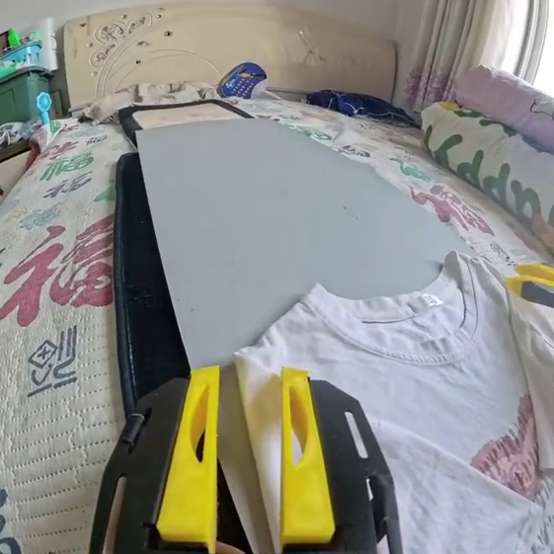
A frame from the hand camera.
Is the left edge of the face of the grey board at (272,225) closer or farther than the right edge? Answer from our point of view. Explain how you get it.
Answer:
Normal (right, down, forward): x=0.10, y=-0.76, z=-0.64
Result: Closer.
